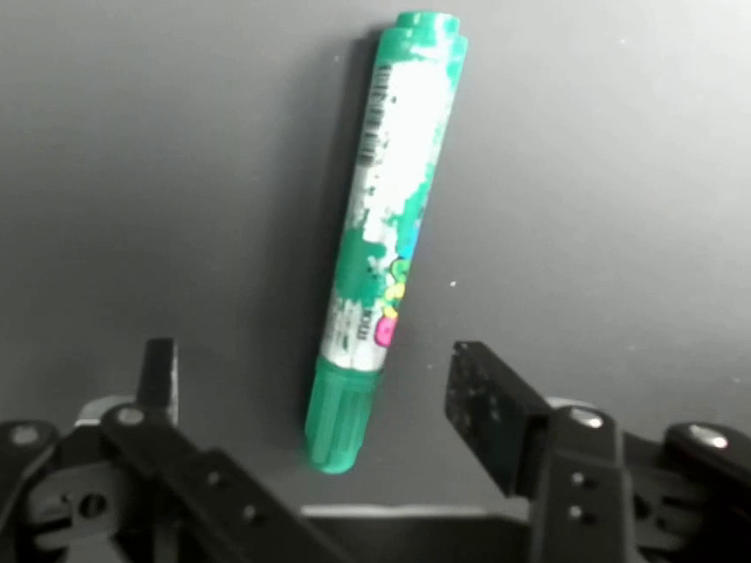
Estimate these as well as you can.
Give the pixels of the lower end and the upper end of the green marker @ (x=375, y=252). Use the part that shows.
(x=328, y=472) and (x=426, y=11)
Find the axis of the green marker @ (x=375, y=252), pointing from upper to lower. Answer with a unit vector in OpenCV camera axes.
(-0.19, 0.95, 0.26)
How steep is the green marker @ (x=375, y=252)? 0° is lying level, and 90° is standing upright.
2 degrees.
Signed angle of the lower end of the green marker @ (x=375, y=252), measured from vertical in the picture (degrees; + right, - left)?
-12
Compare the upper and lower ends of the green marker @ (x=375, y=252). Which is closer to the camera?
Upper.
